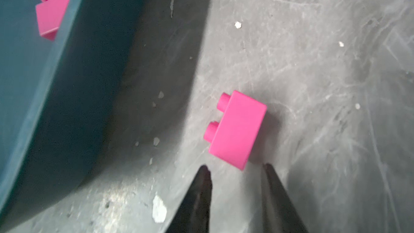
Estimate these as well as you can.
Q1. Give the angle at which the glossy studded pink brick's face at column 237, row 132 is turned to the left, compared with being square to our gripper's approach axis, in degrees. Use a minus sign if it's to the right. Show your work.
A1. Normal (right, down, forward): [-0.08, 0.04, -1.00]
Fingers: [0.09, -0.67, 0.74]
Result: -3

